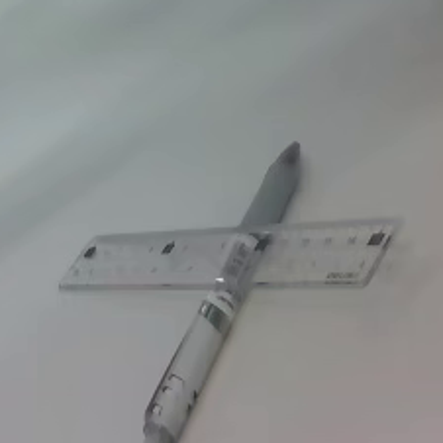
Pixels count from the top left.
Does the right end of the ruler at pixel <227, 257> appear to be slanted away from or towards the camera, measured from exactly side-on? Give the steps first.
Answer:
Ends: right <402, 250>; left <60, 265>
Axis, left to right (right, down, forward): x=0.75, y=-0.07, z=-0.65
Result: towards the camera
